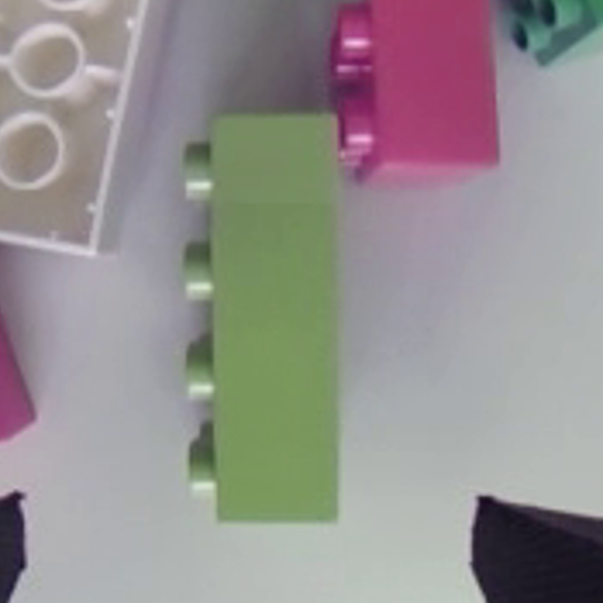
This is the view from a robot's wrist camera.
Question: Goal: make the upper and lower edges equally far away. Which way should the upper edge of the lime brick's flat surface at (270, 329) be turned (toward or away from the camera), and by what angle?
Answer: turn it away from the camera by 5 deg

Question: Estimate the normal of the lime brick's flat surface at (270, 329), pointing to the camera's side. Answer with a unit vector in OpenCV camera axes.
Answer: (0.03, 0.05, -1.00)

